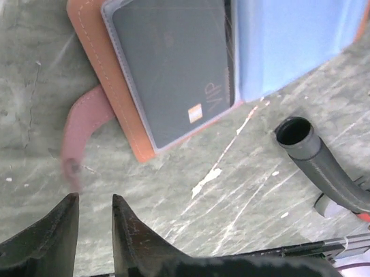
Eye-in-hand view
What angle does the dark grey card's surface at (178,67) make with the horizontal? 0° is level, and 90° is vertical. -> 1°
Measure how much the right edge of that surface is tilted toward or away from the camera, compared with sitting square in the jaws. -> away from the camera by 21°
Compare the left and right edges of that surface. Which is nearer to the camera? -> the left edge
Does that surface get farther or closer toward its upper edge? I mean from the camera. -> closer
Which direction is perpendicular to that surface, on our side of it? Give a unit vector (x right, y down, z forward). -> x=0.53, y=0.57, z=-0.63
